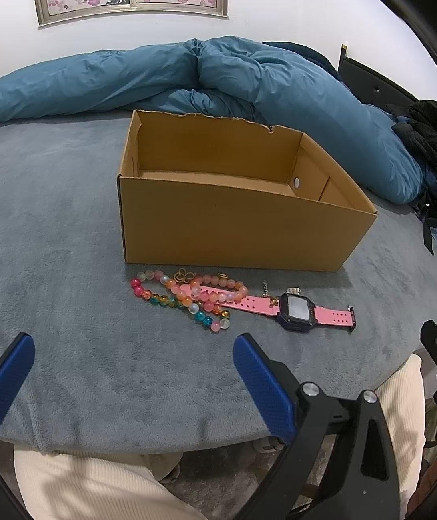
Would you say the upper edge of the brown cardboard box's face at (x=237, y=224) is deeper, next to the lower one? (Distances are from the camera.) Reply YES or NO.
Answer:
NO
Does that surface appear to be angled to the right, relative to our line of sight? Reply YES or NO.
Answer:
YES
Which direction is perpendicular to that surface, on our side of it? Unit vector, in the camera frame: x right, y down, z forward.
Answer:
[0.12, 0.79, -0.60]
